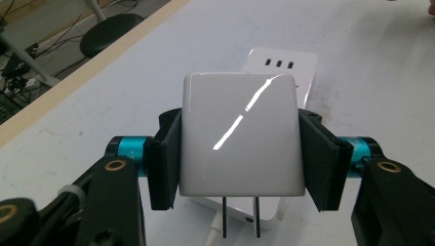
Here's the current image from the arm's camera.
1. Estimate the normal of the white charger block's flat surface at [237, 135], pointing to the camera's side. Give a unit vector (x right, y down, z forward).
(-0.04, -0.22, -0.97)
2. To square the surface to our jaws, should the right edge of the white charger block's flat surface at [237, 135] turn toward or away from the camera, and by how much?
turn it 2 degrees away from the camera
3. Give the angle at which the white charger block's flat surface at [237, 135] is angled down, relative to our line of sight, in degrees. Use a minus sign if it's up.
-10
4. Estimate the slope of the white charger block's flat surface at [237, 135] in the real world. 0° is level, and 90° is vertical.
26 degrees
